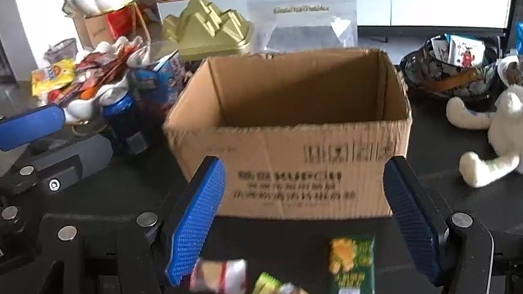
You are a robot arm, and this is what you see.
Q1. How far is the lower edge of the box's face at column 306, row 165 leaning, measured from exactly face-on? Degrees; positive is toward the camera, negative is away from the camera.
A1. -48

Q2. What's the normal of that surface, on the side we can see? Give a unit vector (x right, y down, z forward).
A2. (-0.18, 0.69, -0.70)

